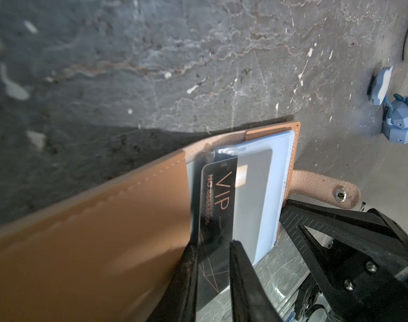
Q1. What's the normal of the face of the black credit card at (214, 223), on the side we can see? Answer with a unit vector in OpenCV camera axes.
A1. x=0.60, y=0.28, z=-0.75

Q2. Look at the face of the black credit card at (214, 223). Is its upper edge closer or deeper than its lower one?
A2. closer

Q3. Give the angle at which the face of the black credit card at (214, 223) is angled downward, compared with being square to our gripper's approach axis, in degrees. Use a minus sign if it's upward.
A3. -8

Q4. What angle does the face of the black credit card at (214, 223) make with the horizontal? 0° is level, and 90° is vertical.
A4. 2 degrees

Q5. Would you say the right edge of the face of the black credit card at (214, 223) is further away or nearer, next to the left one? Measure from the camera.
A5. further away

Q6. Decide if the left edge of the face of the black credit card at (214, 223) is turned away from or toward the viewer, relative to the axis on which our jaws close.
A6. toward the viewer

